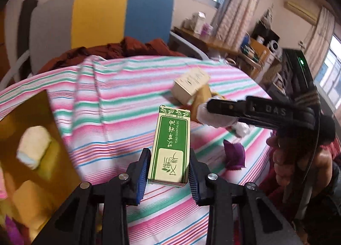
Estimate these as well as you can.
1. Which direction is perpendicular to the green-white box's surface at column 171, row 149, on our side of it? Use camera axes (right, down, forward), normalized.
(0.11, -0.51, -0.85)
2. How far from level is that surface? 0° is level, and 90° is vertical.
13°
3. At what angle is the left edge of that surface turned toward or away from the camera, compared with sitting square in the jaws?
toward by 4°
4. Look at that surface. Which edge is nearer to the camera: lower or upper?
lower
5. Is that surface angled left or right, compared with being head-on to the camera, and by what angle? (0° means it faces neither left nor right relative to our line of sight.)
right by 7°
